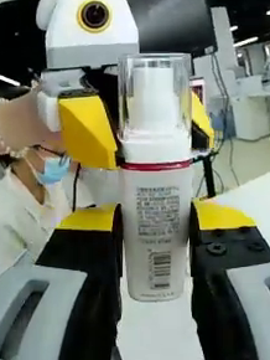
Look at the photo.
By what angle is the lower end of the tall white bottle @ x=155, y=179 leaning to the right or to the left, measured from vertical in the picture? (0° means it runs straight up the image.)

2 degrees right.

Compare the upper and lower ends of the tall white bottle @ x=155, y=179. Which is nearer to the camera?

Upper.

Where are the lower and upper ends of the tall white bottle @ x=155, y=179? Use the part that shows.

x=159, y=300 and x=151, y=54

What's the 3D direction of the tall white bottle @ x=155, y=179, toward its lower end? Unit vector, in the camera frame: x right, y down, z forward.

(0.04, 0.95, 0.32)

